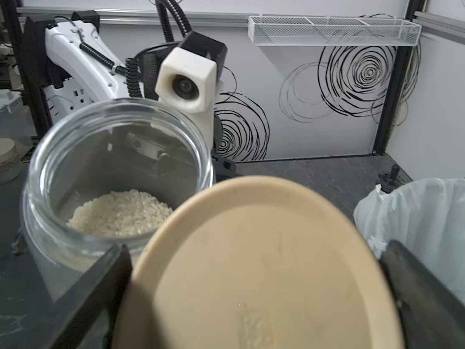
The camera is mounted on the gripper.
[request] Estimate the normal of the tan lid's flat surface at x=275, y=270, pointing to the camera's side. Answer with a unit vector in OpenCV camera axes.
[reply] x=-0.15, y=-0.38, z=-0.91
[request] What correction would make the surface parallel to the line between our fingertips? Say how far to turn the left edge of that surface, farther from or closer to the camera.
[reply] turn it 4° closer to the camera
